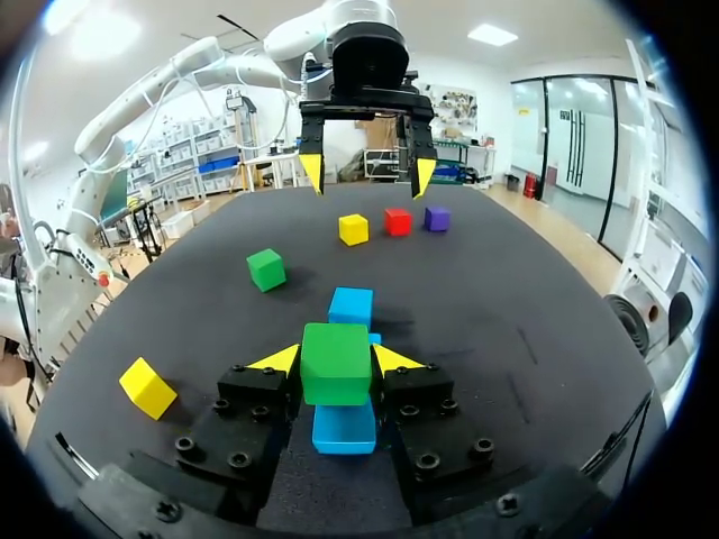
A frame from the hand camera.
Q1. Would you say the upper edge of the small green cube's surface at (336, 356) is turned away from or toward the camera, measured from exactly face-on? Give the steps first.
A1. Normal (right, down, forward): (0.04, -0.83, -0.56)
Result: Away

